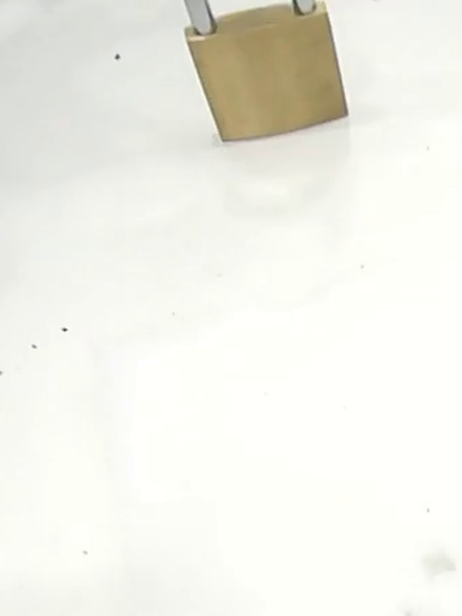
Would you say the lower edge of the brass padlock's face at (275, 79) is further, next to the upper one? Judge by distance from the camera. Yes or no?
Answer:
Yes
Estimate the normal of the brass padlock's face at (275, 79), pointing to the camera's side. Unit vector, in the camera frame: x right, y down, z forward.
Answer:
x=0.01, y=0.57, z=-0.82
